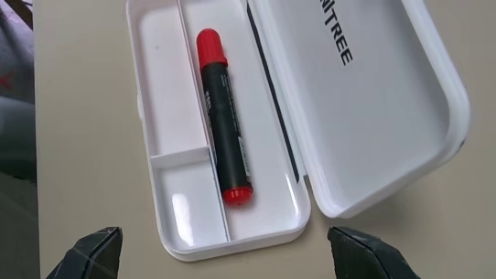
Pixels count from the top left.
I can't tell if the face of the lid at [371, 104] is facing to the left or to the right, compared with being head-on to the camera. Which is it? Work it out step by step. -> Normal (right, down, forward): x=-0.92, y=-0.03, z=-0.38
Result: left
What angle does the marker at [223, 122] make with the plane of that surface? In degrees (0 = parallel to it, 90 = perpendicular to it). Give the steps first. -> Ends: upper [206, 29]; lower [238, 205]
Axis, lower to upper (right, down, forward): x=-0.19, y=-0.85, z=0.49
Other normal: x=-0.92, y=-0.03, z=-0.38
Result: 0°
